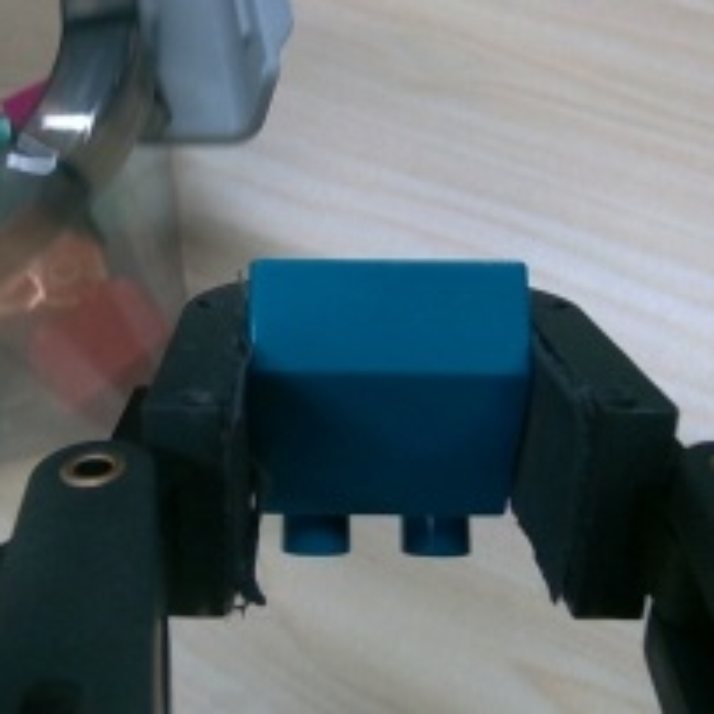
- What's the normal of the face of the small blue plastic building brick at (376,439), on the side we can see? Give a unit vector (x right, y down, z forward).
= (0.03, 0.48, -0.88)
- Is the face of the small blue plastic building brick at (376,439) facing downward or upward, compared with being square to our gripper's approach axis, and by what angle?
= 6° downward.
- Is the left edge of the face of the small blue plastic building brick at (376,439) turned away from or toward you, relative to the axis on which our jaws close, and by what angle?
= 2° away from me.
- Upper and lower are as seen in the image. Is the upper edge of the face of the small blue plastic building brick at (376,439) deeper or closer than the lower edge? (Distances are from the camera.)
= Closer.
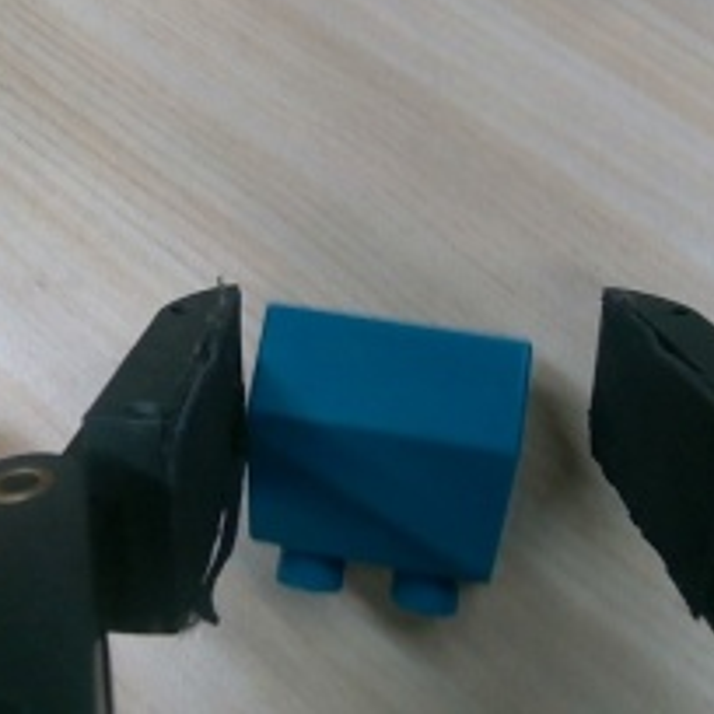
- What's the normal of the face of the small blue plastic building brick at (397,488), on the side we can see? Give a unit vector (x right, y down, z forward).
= (-0.12, 0.39, -0.91)
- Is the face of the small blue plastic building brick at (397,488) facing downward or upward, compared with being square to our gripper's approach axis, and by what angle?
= 0°.
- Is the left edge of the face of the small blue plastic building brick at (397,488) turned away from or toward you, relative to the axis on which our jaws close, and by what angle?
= 8° away from me.
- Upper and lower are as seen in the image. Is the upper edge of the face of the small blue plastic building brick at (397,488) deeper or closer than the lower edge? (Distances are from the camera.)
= Closer.
